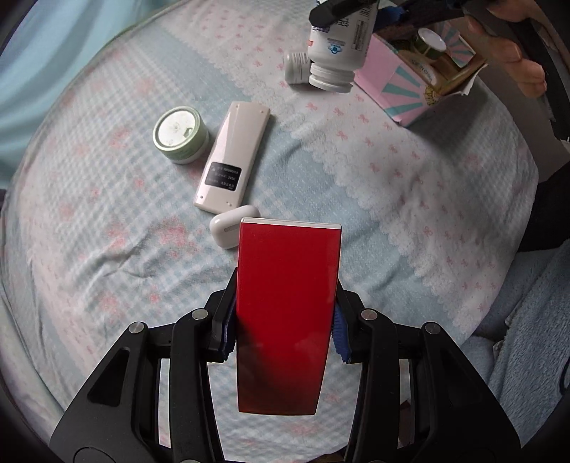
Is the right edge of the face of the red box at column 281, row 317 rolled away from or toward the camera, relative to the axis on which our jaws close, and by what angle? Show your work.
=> Normal (right, down, forward): x=0.03, y=0.01, z=-1.00
Line between the fingertips: x=1.00, y=0.01, z=0.01
Result: away by 1°
